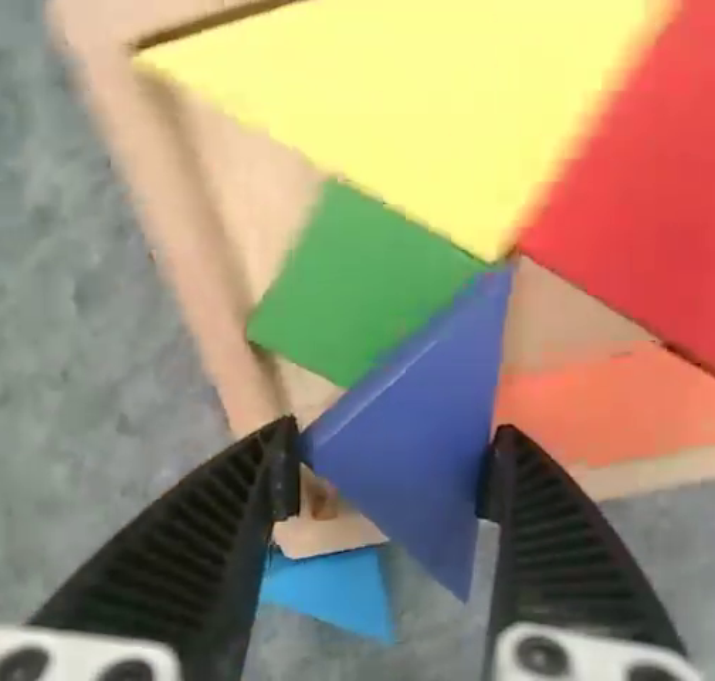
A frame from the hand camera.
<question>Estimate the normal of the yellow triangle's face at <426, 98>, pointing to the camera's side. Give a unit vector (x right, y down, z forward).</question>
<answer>x=0.06, y=0.43, z=-0.90</answer>
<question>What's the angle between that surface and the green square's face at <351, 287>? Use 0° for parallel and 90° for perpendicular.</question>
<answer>1°.</answer>
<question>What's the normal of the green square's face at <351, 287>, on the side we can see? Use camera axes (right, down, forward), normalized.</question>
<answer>x=0.07, y=0.43, z=-0.90</answer>
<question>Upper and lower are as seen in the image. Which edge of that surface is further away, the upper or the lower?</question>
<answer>The lower edge.</answer>
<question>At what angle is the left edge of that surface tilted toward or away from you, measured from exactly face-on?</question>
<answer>4° toward me.</answer>
